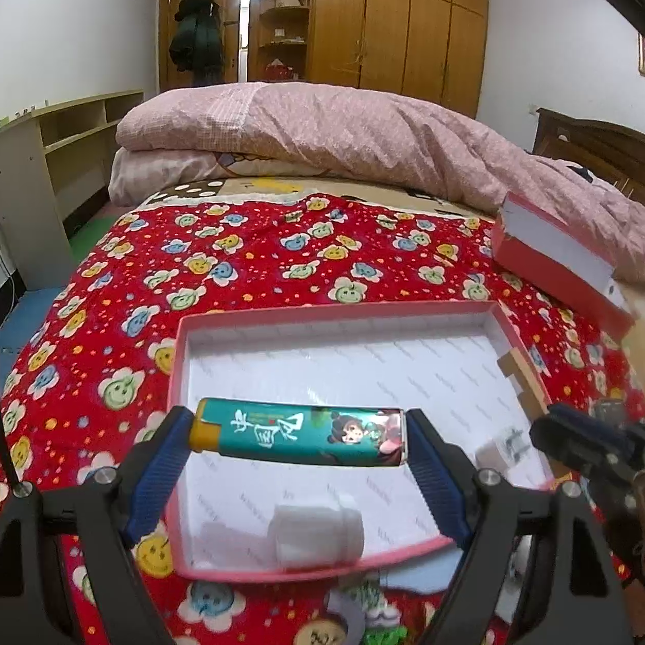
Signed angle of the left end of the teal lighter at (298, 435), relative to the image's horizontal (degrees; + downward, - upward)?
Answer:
-5
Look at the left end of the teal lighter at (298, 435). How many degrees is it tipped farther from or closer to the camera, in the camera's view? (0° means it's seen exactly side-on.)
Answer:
Farther by 5 deg.
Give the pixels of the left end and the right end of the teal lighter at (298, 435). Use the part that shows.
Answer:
(191, 421) and (406, 440)
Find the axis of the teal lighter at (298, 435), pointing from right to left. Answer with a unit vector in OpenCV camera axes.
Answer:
(-1.00, -0.06, 0.03)
